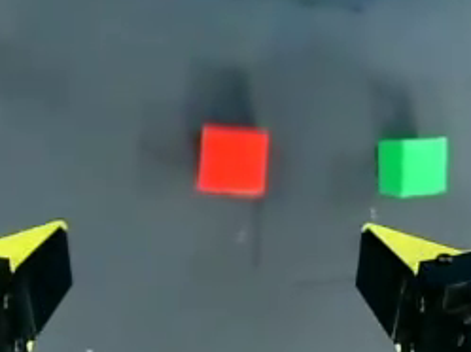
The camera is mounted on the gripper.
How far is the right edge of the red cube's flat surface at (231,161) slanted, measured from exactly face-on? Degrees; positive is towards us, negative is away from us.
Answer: -5
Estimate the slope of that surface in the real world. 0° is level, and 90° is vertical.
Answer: 2 degrees.
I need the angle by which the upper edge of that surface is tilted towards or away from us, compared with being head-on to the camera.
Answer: Towards by 3 degrees.
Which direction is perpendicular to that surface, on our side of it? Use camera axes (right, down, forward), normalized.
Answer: [0.09, 0.09, -0.99]
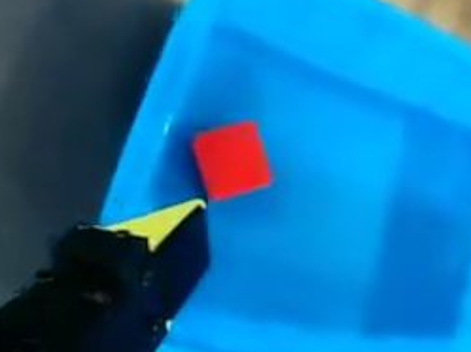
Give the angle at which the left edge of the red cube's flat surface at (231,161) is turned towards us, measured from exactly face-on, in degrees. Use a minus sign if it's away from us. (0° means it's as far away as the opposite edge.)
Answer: 5
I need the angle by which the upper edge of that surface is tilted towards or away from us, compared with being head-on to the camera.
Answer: Away by 2 degrees.
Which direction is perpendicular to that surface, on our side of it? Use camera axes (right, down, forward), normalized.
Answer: [0.09, 0.00, -1.00]
